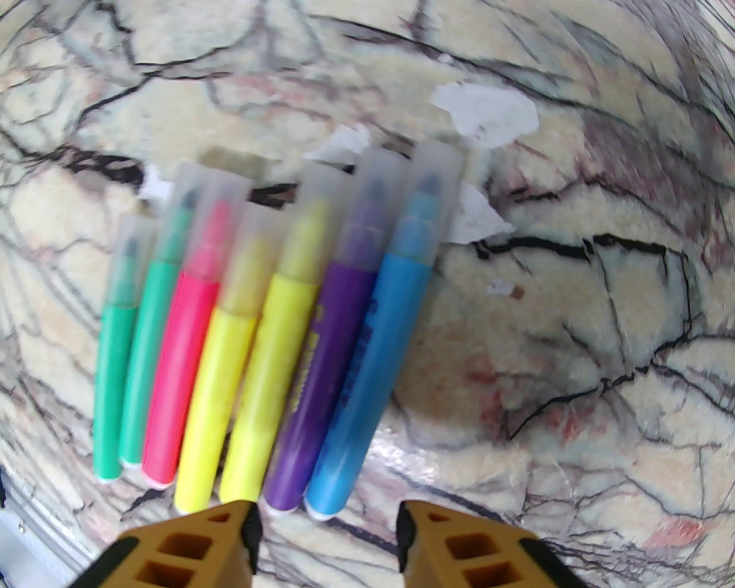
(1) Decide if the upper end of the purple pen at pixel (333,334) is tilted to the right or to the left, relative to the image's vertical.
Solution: right
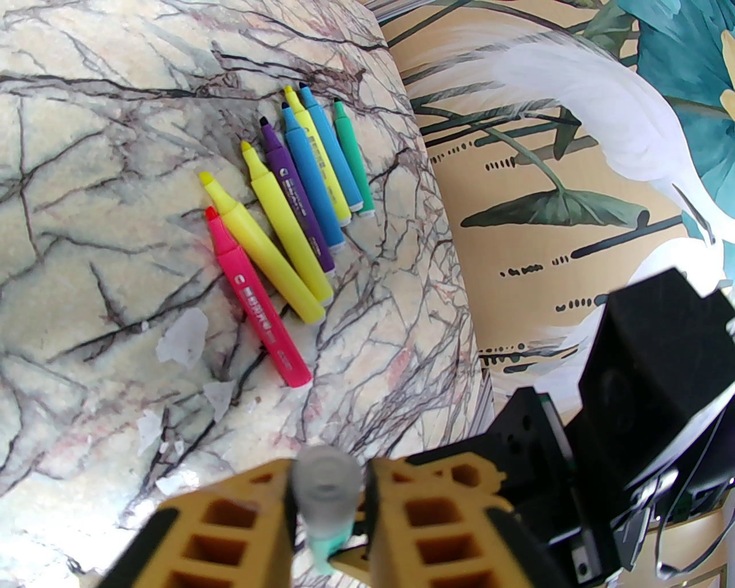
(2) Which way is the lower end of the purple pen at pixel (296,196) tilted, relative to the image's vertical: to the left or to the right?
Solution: right
